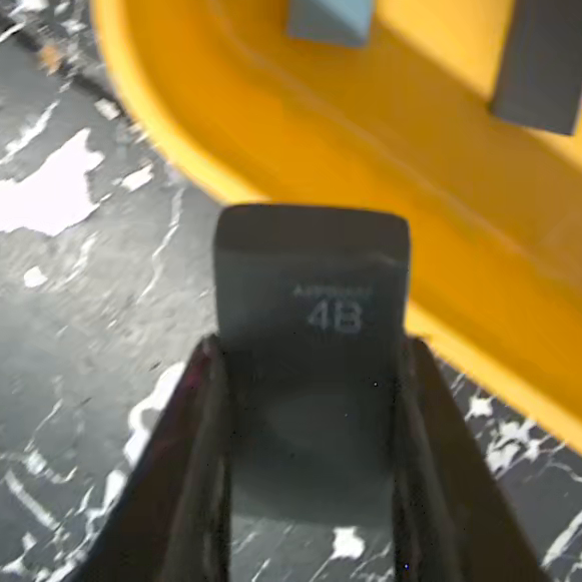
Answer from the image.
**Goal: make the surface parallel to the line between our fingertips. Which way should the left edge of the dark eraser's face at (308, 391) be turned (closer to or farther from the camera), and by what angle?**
Turn it 6° closer to the camera

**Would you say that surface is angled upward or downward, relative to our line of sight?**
Downward

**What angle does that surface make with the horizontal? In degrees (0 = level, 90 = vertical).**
15°

